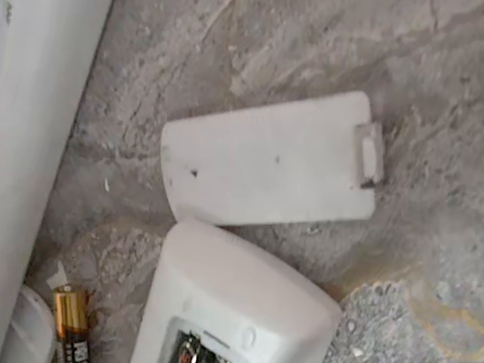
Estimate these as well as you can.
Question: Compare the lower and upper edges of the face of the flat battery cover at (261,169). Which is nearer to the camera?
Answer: Upper.

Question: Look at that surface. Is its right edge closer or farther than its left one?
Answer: Closer.

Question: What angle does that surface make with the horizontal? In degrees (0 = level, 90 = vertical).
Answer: 10°.

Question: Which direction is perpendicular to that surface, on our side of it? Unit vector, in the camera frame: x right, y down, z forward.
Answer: x=-0.62, y=0.19, z=-0.76

